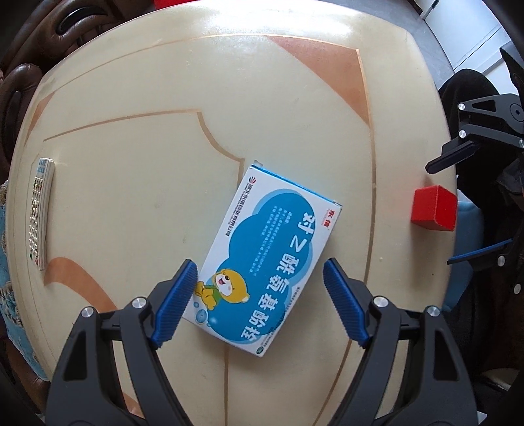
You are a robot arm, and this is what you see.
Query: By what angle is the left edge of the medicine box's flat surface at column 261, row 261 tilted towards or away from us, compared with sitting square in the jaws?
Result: 2° away from us.
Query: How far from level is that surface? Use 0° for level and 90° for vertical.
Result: 2°.
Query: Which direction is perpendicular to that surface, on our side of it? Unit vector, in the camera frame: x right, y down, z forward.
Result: x=-0.02, y=-0.08, z=-1.00
